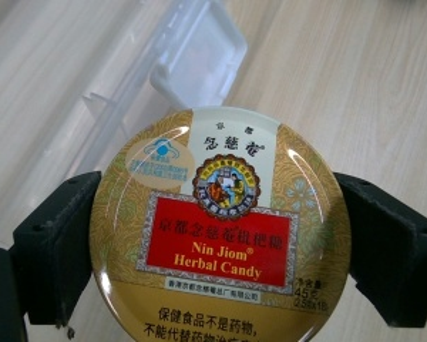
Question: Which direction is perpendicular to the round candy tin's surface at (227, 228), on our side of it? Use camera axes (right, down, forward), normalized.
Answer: x=0.06, y=-0.17, z=-0.98

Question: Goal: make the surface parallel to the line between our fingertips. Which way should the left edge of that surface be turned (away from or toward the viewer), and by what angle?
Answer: Turn it toward the viewer by 2°

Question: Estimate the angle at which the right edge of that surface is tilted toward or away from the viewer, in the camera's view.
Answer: Away from the viewer by 6°

